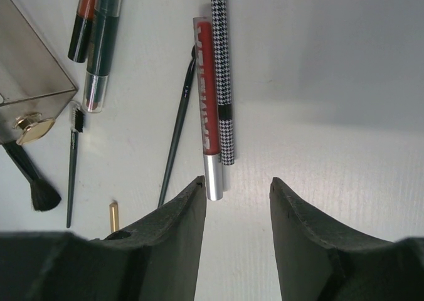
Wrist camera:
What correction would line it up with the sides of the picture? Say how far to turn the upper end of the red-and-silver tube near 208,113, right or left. turn it 4° right
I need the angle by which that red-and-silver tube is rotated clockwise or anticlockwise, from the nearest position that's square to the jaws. 2° anticlockwise
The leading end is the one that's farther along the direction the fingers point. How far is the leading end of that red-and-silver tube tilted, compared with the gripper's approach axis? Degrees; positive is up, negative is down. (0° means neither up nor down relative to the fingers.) 59
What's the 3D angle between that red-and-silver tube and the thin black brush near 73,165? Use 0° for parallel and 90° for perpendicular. 27°
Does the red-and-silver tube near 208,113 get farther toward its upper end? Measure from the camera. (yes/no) no
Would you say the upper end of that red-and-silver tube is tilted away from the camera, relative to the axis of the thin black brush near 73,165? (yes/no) yes
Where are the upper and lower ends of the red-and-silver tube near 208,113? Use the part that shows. 201,17 and 215,200
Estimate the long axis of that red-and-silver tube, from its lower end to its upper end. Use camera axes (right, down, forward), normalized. x=-0.07, y=-0.94, z=-0.34
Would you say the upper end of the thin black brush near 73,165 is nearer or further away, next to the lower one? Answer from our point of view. nearer
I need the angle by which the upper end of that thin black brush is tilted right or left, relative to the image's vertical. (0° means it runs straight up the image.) 5° right
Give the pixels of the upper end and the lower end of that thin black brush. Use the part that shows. 78,105 and 68,228
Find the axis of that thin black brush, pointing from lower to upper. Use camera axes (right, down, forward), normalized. x=0.32, y=-0.78, z=-0.54
